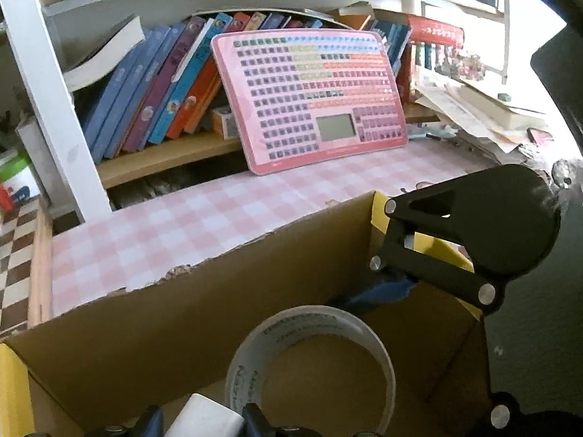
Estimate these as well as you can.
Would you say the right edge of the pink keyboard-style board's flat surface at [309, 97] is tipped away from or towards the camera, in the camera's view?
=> Away.
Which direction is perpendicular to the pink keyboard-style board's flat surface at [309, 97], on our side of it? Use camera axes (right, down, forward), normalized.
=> x=0.47, y=0.09, z=-0.88
